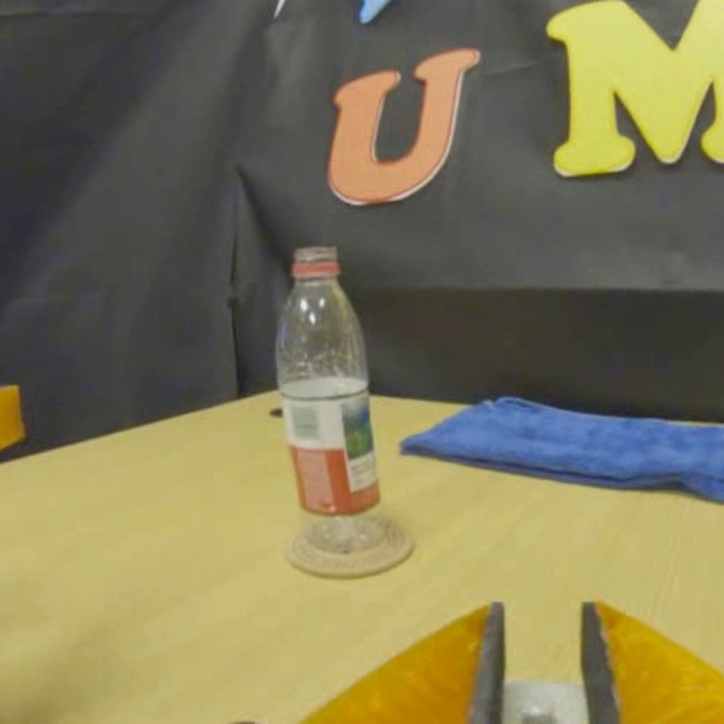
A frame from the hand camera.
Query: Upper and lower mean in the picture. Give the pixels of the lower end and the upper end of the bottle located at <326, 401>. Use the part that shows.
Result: <350, 554> and <316, 247>
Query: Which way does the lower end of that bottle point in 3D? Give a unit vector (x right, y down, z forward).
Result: [0.07, 0.99, 0.11]
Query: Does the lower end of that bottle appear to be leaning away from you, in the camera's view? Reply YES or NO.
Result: YES
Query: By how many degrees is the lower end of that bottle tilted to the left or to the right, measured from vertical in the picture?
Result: to the right by 6 deg
